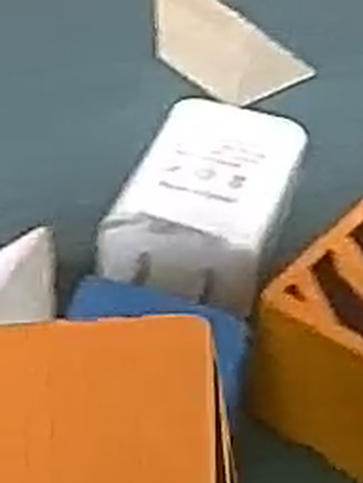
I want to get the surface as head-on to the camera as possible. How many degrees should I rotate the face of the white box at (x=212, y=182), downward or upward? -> Turn it down by 52°
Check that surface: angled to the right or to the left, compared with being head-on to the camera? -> Right
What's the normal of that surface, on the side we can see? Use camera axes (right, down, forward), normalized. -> x=0.08, y=-0.76, z=-0.65
